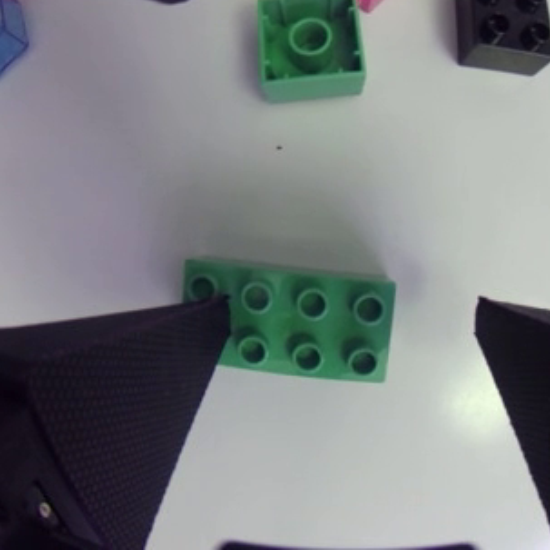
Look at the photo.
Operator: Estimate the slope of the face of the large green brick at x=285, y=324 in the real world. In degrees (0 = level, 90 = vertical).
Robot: 1 deg
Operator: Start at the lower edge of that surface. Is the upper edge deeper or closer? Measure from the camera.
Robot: closer
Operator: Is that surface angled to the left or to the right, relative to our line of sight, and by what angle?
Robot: 8 deg left
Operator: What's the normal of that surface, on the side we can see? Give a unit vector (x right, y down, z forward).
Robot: x=-0.16, y=0.10, z=-0.98
